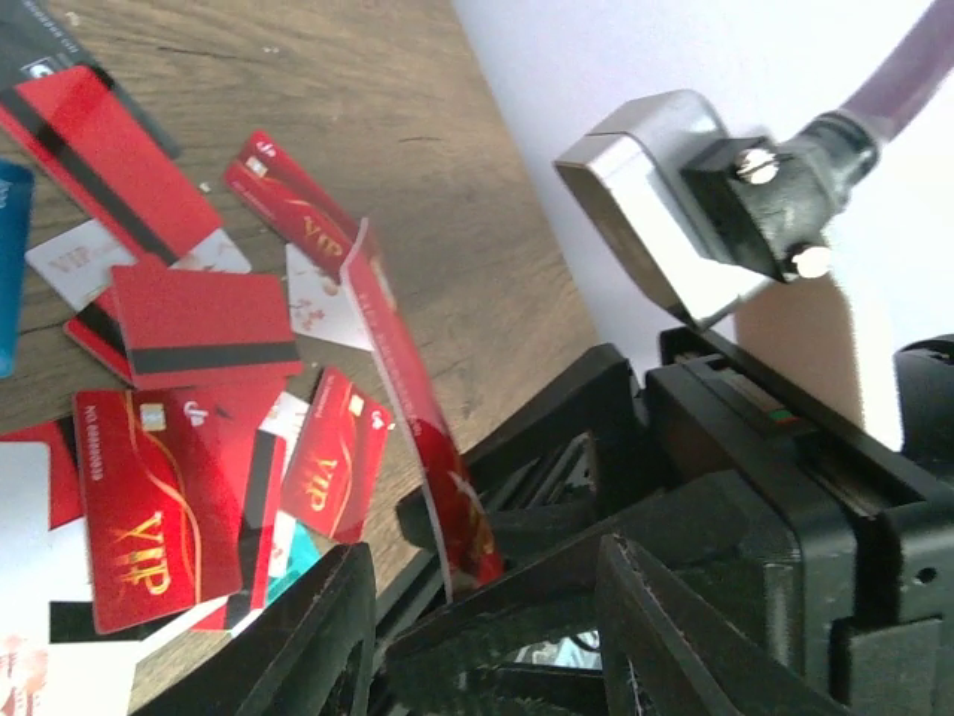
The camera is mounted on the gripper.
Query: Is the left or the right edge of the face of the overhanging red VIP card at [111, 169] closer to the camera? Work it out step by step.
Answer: Normal (right, down, forward): x=0.80, y=-0.32, z=-0.52
Result: The left edge.
